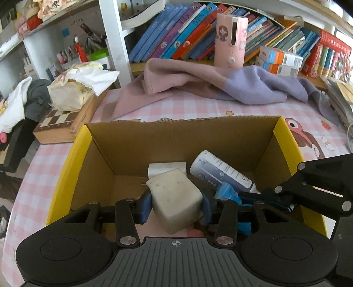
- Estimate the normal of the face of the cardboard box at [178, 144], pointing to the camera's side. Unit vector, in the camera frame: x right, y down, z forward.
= x=-0.03, y=0.72, z=-0.70
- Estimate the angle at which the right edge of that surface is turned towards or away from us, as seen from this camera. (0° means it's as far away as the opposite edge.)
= towards by 2 degrees
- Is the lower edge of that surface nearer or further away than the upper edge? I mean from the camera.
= further away
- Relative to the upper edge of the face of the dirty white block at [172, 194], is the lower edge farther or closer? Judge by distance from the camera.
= closer
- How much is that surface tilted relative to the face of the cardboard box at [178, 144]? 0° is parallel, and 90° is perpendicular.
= 86 degrees
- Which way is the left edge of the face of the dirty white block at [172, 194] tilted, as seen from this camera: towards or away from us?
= away
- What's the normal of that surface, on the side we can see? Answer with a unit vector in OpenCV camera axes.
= x=-0.14, y=-0.74, z=-0.66
